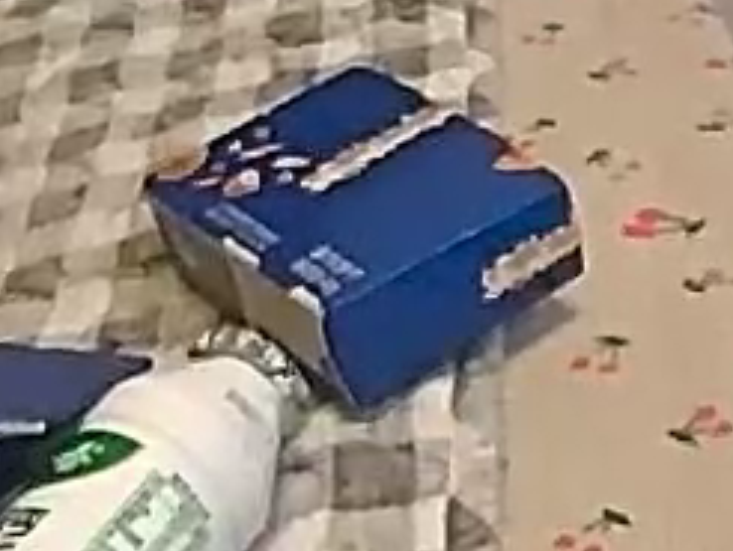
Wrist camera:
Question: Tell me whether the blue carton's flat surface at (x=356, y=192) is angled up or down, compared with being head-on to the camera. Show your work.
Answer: Normal (right, down, forward): x=-0.27, y=-0.81, z=-0.52
Result: Up.

